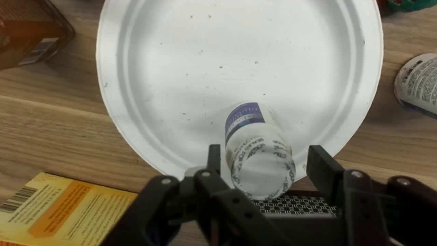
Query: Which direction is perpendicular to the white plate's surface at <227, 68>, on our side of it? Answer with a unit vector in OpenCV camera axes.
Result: (-0.01, 0.36, -0.93)
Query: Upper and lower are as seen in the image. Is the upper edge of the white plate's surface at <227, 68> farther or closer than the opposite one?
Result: Closer
